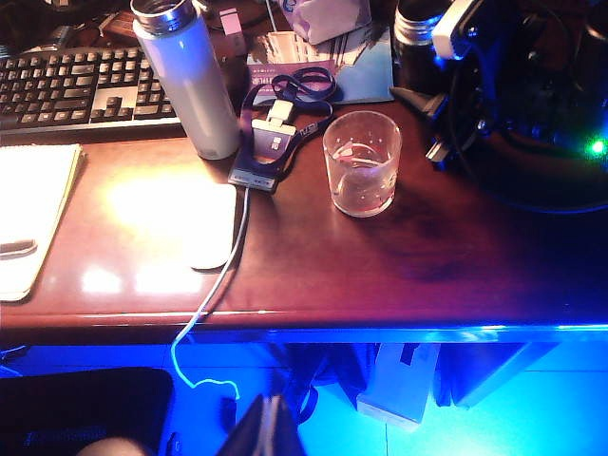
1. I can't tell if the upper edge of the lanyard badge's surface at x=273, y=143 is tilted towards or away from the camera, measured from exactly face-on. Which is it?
away
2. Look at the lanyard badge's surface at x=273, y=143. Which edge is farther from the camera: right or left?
left
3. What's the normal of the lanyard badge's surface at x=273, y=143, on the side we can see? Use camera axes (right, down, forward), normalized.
[-0.12, -0.47, -0.87]
